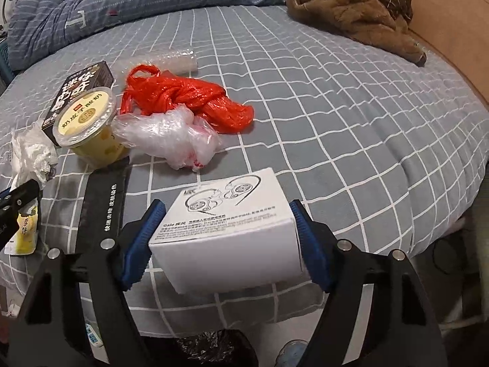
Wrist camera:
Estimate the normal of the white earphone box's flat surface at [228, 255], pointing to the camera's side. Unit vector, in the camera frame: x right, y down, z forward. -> (0.07, 0.23, -0.97)
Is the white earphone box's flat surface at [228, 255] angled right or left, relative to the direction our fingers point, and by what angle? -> Left by 1°.
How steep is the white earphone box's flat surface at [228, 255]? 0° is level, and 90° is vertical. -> 42°.
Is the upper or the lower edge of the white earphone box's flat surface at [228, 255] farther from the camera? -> Lower.
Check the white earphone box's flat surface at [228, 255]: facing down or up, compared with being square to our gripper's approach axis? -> Up.
